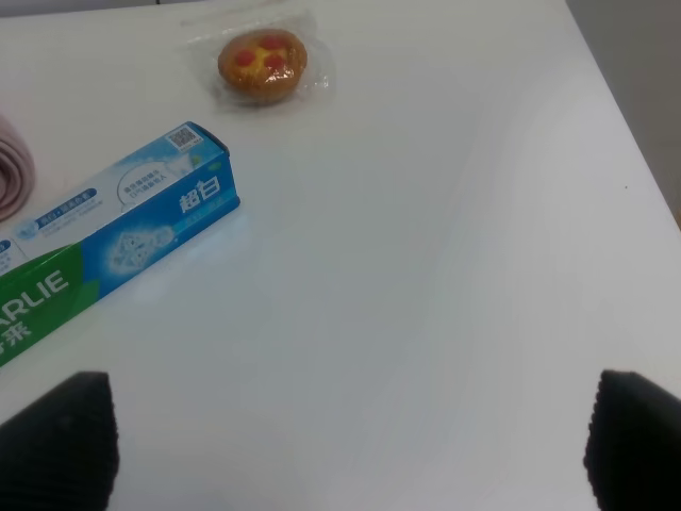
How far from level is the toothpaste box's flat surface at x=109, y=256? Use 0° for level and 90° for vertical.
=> 88 degrees
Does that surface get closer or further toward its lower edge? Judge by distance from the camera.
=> Further
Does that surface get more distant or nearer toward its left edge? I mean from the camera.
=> Nearer
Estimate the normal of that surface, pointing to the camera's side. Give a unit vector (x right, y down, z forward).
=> (0.70, 0.54, -0.46)
